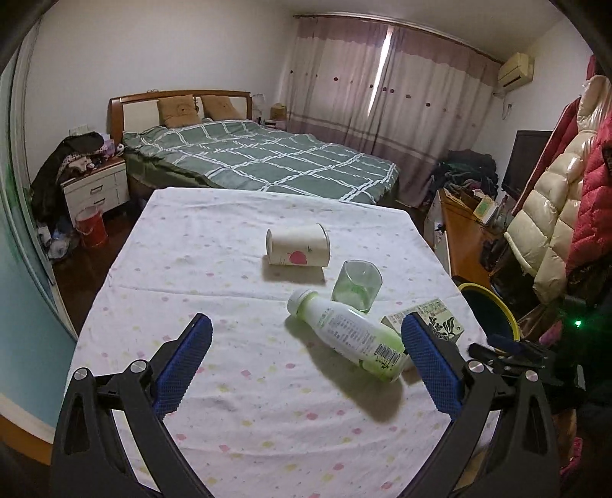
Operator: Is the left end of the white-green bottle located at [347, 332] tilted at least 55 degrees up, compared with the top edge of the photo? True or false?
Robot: false
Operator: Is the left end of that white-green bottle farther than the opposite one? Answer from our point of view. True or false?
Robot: true
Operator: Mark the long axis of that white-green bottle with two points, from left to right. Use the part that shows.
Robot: [291, 295] and [405, 367]
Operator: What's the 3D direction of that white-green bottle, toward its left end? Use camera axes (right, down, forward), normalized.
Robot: x=-0.72, y=-0.35, z=0.60
